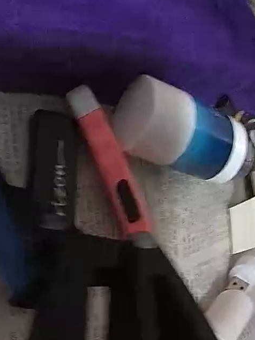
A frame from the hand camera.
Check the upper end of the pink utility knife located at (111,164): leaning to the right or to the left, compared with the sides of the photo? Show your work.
Ends: upper (77,88); lower (139,242)
Result: Left

